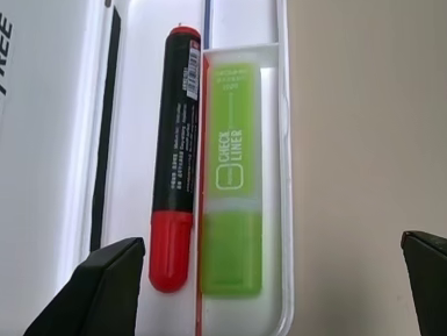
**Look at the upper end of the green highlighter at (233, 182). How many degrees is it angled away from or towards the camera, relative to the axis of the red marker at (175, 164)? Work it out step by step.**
Ends: upper (234, 62); lower (232, 297)
Axis, lower to upper (right, down, forward): x=0.02, y=-0.92, z=0.38
Other ends: upper (184, 26); lower (167, 292)
Other axis, lower to upper: x=0.04, y=-0.93, z=0.37
Result: 0 deg.

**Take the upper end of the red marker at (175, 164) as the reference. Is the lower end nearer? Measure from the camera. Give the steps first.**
Ends: lower (167, 292); upper (184, 26)
Axis, upper to lower (right, down, forward): x=-0.04, y=0.93, z=-0.37
Result: Yes.

